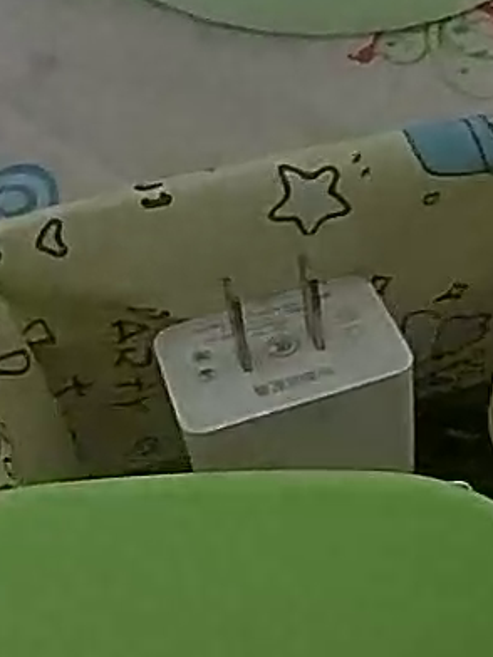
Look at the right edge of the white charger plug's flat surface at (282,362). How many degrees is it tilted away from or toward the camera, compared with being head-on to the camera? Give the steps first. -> Normal (right, down, forward): [-0.11, -0.69, -0.72]
Result: toward the camera by 7 degrees
